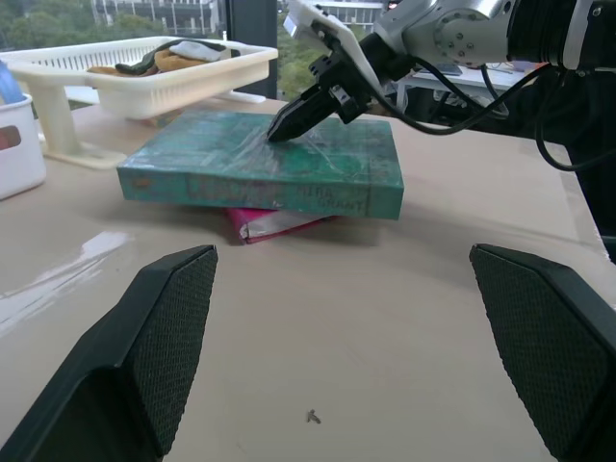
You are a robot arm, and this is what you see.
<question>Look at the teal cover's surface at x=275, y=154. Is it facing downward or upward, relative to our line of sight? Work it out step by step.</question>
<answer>Normal (right, down, forward): x=0.02, y=-0.83, z=-0.56
Result: Up</answer>
